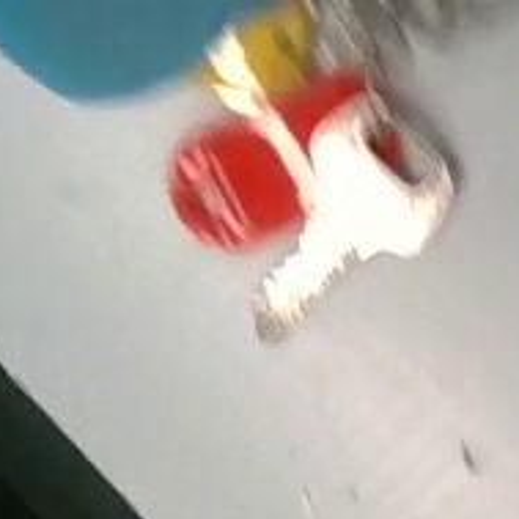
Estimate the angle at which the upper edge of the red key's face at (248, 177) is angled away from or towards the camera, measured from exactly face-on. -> 3° towards.
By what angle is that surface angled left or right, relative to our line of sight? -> 24° left.
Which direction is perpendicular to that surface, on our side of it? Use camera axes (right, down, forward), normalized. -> x=-0.41, y=0.11, z=-0.91
